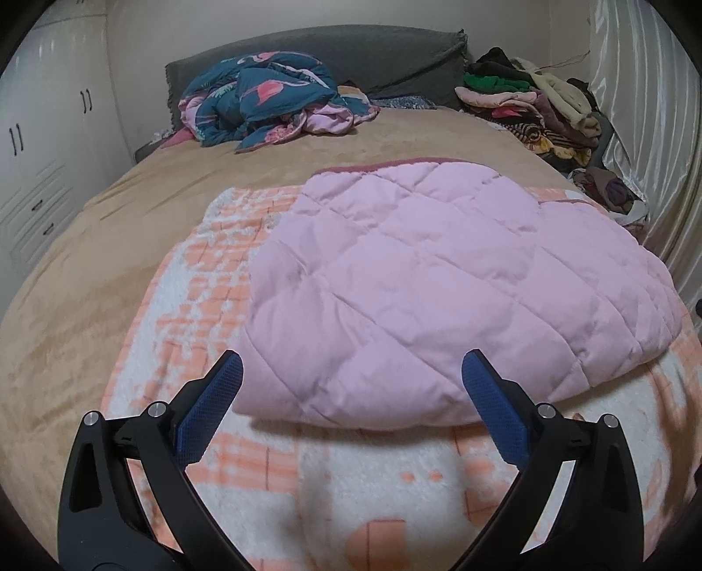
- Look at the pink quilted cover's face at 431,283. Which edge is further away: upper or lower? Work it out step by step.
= Normal (right, down, forward): [-0.20, -0.62, -0.76]
Result: upper
